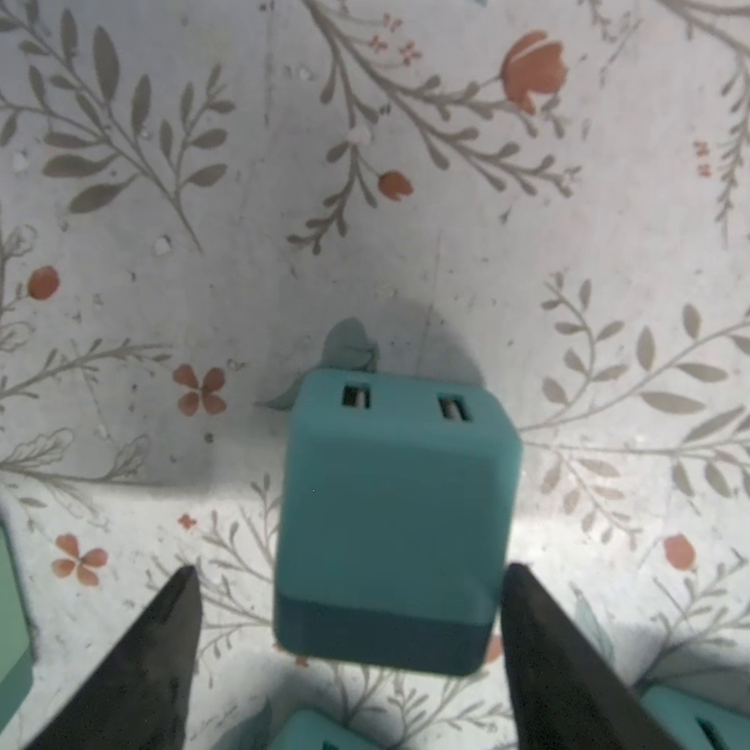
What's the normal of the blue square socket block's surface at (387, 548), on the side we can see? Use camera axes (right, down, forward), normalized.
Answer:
(-0.01, 0.26, -0.97)
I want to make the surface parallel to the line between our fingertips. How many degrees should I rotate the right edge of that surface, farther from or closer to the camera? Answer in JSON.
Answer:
{"turn": "farther", "degrees": 4}
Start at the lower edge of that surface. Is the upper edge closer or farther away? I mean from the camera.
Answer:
closer
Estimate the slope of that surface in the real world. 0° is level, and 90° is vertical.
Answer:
7 degrees
